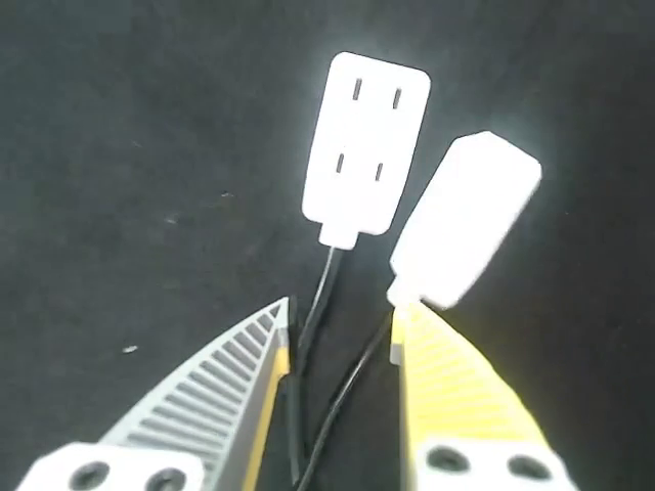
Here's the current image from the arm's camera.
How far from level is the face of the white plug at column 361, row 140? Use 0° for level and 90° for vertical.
4 degrees.

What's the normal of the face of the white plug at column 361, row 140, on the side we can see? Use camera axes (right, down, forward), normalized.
[-0.02, 0.23, -0.97]

